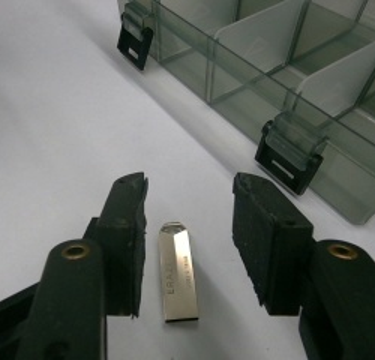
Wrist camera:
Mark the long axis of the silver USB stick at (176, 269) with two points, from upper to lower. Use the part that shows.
(172, 222) and (181, 320)
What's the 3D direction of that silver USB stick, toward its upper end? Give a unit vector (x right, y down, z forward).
(-0.11, -0.82, 0.56)
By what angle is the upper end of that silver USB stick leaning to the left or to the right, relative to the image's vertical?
Left by 5 degrees.
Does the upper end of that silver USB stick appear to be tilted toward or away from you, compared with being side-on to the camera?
Away.
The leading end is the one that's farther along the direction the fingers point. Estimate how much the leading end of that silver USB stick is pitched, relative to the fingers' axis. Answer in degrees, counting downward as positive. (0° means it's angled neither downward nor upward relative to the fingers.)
-38
